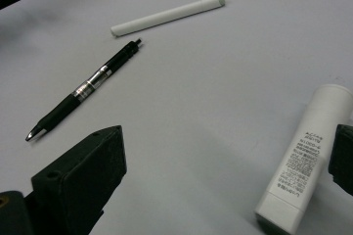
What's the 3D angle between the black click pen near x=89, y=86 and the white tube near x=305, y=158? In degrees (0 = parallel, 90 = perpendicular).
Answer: 3 deg
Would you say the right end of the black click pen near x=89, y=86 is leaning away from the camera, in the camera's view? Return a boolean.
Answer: true
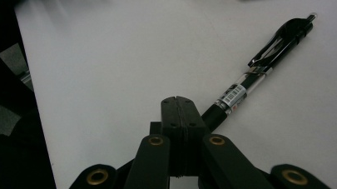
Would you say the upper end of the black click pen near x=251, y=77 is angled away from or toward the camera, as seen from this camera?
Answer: away from the camera
